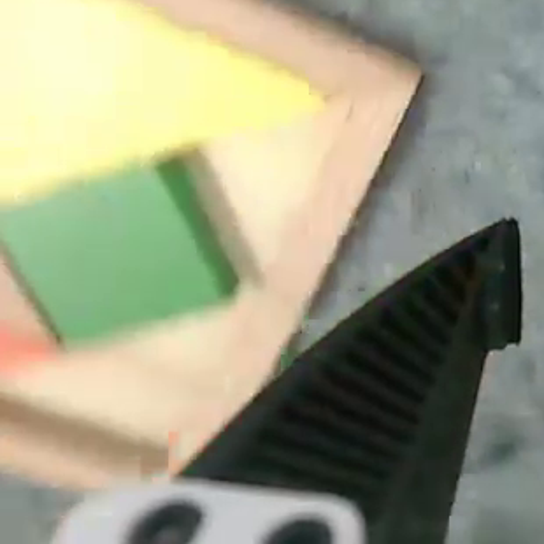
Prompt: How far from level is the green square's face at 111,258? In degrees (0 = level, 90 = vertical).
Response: 1°

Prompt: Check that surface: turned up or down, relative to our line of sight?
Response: down

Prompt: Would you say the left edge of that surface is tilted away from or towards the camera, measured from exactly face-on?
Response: away

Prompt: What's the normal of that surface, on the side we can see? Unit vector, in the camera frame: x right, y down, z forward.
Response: (-0.20, 0.47, -0.86)

